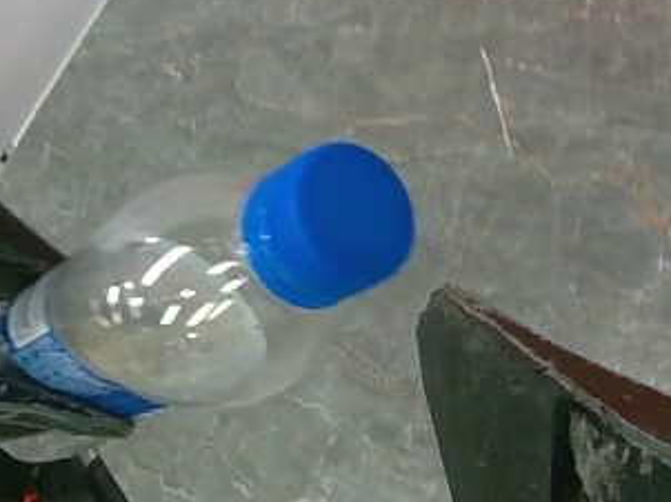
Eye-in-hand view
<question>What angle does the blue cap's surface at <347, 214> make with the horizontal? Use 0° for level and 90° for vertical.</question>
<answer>62 degrees</answer>
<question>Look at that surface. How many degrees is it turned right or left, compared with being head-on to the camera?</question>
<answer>32 degrees right</answer>
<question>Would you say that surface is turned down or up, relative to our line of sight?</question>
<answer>up</answer>
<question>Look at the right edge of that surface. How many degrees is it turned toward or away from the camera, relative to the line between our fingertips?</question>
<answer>21 degrees away</answer>
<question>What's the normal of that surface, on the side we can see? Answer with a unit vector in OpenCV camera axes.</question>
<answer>(0.50, -0.26, -0.83)</answer>
